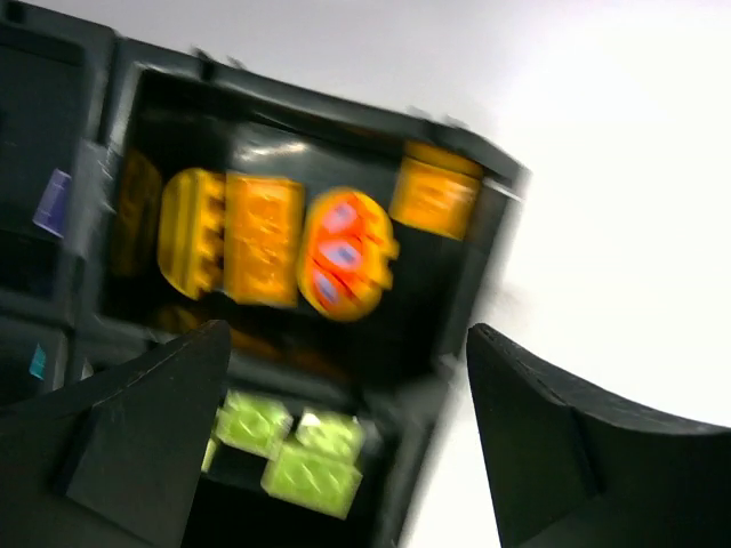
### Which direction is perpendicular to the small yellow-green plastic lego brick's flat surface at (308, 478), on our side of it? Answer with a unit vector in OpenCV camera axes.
[0.09, 0.12, -0.99]

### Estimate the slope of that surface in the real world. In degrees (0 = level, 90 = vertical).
5°

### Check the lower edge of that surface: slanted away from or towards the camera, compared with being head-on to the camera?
Away

